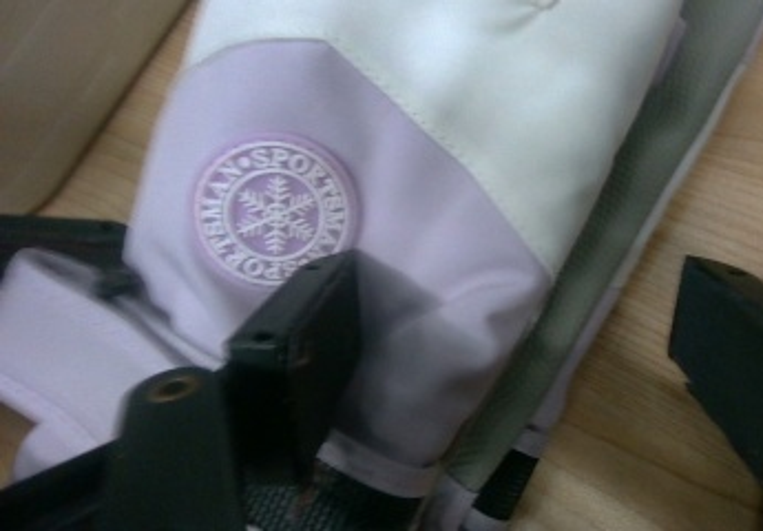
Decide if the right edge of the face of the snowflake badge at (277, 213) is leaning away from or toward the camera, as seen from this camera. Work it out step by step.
Normal (right, down, forward): [-0.18, 0.17, -0.97]
Result: Toward the camera
